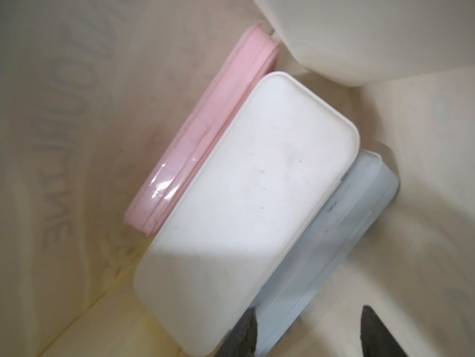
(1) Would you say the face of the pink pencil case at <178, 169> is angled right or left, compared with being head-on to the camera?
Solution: left
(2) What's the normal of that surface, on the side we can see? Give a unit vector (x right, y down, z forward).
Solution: (-0.30, 0.06, -0.95)
